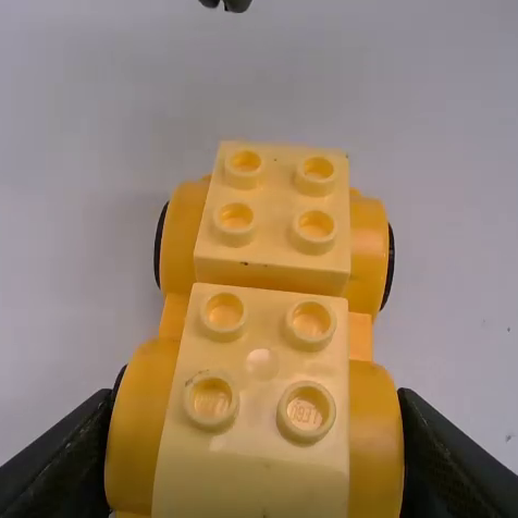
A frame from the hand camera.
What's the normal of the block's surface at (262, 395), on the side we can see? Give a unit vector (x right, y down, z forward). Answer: (0.05, -0.52, -0.85)
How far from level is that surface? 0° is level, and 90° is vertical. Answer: 1°
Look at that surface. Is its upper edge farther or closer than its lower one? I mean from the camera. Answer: farther
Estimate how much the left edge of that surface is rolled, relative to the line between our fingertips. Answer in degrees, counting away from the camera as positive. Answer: -2
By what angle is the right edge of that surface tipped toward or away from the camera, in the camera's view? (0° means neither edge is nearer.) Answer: 3° away
